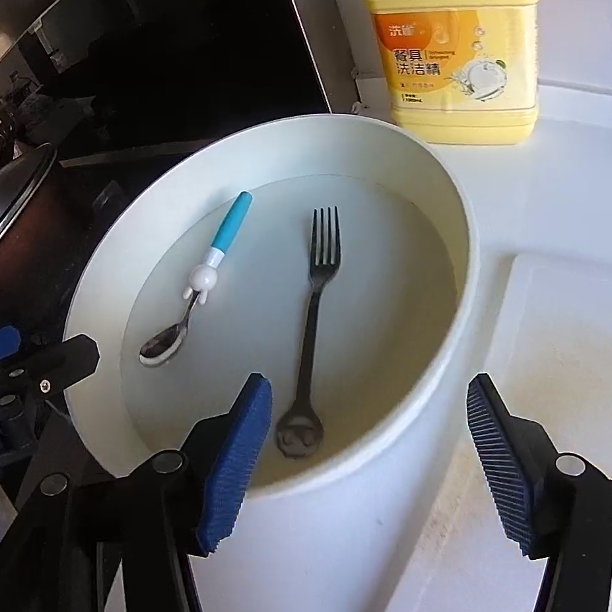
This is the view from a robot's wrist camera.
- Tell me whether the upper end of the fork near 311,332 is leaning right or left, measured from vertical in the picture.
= Right
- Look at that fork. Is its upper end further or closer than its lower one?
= Further
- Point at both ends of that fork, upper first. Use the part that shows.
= 332,206 and 293,458
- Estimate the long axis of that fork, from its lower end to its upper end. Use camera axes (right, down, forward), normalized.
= [0.15, -0.86, 0.49]
